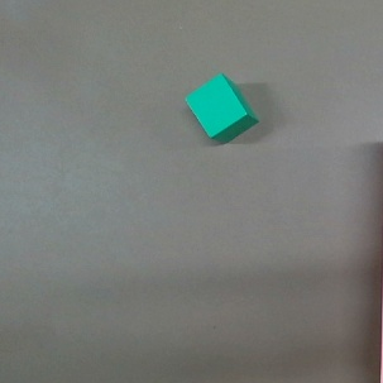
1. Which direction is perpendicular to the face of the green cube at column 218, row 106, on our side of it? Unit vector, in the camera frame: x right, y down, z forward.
[-0.36, 0.03, -0.93]
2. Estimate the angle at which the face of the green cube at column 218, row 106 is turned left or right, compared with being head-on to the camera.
Left by 18°
